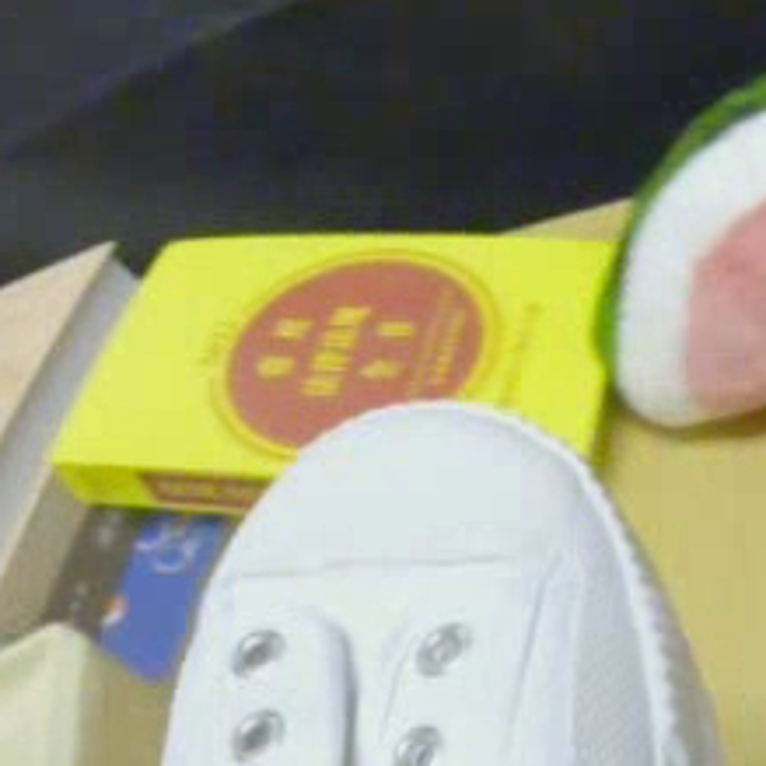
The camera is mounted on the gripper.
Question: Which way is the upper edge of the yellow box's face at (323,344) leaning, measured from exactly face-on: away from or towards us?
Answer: Away.

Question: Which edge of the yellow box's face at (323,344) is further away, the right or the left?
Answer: Left.

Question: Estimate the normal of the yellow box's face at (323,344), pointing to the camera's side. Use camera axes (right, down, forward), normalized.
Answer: (-0.26, -0.62, -0.74)

